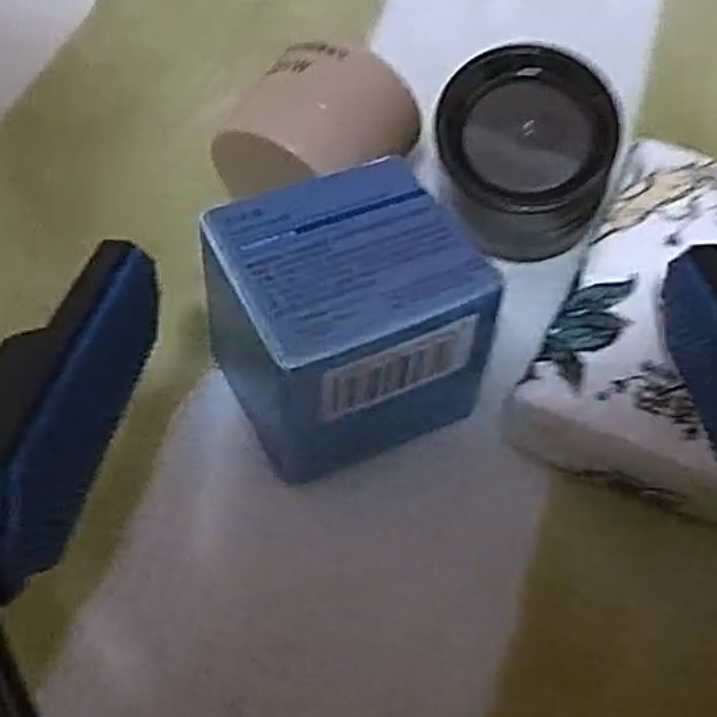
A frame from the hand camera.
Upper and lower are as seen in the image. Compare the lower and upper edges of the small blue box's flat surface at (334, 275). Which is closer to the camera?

the lower edge

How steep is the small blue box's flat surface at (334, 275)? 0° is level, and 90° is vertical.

20 degrees

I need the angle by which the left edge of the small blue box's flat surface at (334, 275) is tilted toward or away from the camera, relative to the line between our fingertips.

toward the camera by 4 degrees

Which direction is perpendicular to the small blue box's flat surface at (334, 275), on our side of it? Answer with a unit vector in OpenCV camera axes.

[0.03, -0.53, -0.85]

